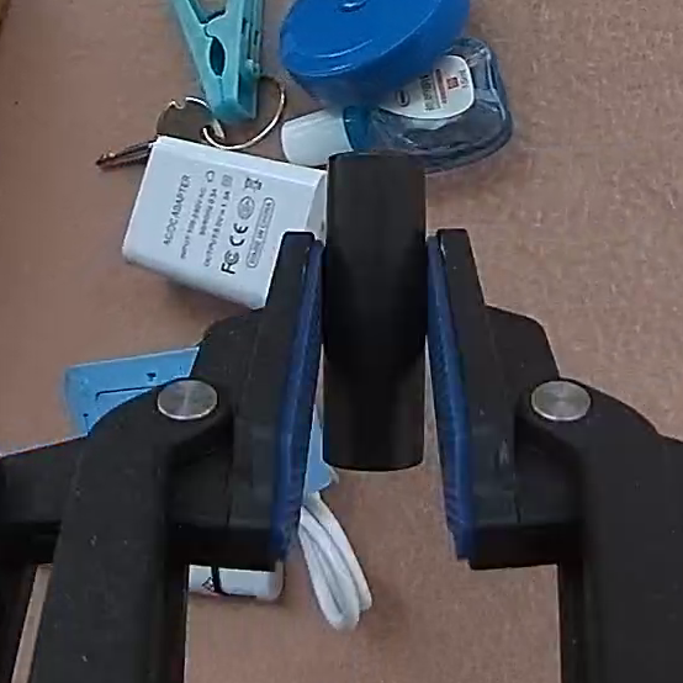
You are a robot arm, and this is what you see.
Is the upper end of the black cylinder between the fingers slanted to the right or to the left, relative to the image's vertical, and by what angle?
0 degrees.
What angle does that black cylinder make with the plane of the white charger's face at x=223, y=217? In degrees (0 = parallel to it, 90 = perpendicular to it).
6 degrees.
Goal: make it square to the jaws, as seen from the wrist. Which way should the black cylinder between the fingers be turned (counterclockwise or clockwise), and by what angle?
0 degrees.
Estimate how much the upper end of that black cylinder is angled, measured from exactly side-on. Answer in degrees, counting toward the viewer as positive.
4
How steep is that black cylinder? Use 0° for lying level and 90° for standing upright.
7 degrees.
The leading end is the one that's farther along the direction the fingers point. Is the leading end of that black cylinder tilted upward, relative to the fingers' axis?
Yes.
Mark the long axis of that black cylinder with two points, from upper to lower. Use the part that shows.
x=376, y=152 and x=374, y=471
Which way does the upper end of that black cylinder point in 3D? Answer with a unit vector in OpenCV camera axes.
x=0.01, y=-1.00, z=-0.10
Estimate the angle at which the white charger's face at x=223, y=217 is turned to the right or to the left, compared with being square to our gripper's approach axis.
20 degrees left.
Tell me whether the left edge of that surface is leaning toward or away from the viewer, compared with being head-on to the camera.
Away.
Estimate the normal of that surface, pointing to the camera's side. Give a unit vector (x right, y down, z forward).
x=-0.32, y=-0.02, z=-0.95
